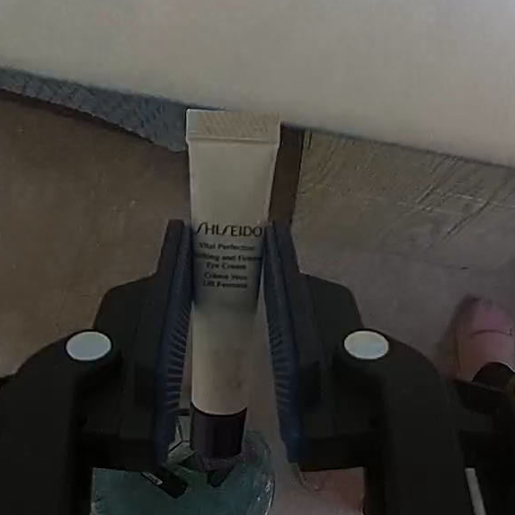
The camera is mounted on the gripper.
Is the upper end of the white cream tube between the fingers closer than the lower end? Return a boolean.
True
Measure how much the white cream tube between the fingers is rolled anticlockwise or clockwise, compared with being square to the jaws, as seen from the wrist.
Clockwise by 2°
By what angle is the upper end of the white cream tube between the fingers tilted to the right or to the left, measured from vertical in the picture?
Right by 2°
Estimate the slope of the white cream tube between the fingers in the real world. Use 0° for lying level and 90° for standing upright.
25°
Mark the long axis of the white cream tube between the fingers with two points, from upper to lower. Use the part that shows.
(234, 112) and (219, 459)
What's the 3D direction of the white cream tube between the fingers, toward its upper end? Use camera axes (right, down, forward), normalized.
(0.05, -0.96, -0.29)
